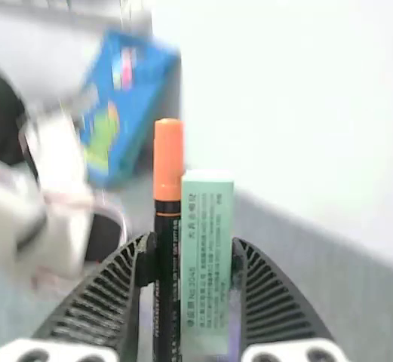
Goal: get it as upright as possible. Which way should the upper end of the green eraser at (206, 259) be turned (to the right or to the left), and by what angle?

Turn it to the right by 3 degrees.

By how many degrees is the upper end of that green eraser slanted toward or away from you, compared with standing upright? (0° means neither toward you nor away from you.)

Away from me by 21 degrees.

